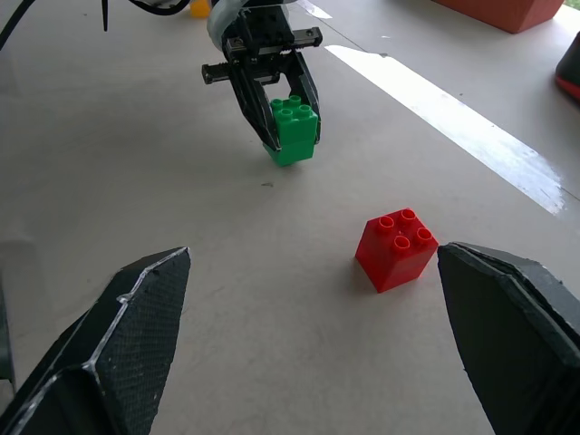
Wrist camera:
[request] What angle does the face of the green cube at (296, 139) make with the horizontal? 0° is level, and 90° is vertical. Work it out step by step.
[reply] Normal (right, down, forward): x=0.35, y=0.67, z=-0.65
Up: x=0.05, y=-0.63, z=-0.77
Result: 85 degrees
